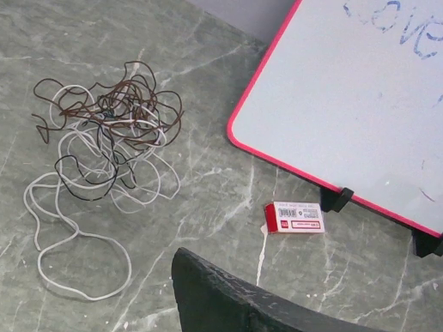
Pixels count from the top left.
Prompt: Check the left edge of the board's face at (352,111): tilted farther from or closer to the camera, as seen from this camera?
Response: Closer.

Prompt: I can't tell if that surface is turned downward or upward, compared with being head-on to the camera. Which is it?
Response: Down.

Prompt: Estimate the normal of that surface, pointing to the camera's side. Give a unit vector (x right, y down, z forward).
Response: (0.25, 0.24, -0.94)

